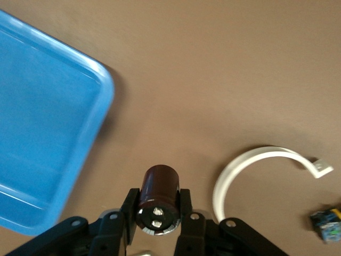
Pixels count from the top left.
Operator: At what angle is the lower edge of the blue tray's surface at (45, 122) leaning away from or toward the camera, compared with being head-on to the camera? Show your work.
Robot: Normal (right, down, forward): (0.02, 0.21, -0.98)
Result: Away by 13 degrees
